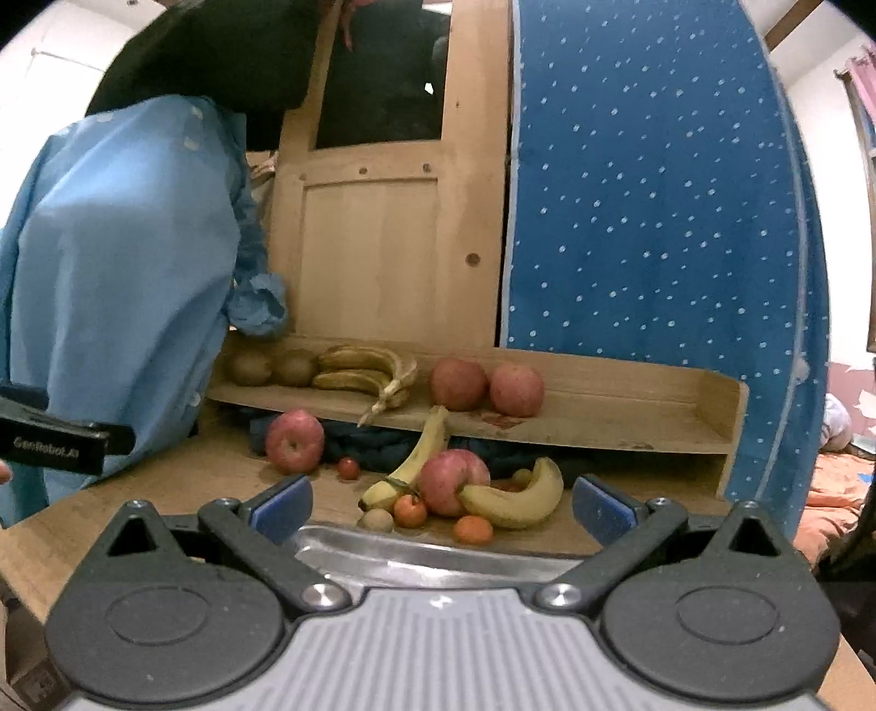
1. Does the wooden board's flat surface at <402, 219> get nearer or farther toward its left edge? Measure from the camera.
farther
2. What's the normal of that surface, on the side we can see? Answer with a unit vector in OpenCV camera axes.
x=-0.23, y=0.15, z=-0.96
